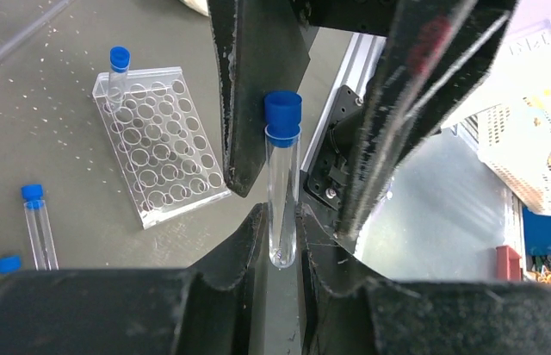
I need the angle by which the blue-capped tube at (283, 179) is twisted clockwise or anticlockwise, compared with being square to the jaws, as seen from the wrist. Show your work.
Ends: upper (285, 91); lower (281, 267)
Axis, lower to upper (right, down, forward): x=0.00, y=-0.81, z=-0.58
Fingers: x=0.02, y=-0.78, z=0.63
Result: 2° clockwise
